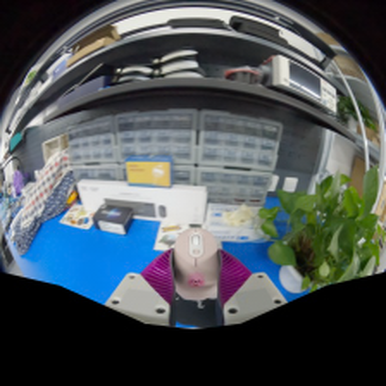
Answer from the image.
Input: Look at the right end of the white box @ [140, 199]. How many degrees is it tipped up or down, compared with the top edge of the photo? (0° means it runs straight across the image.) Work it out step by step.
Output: Ends: right [205, 208]; left [77, 188]
Result: 9° down.
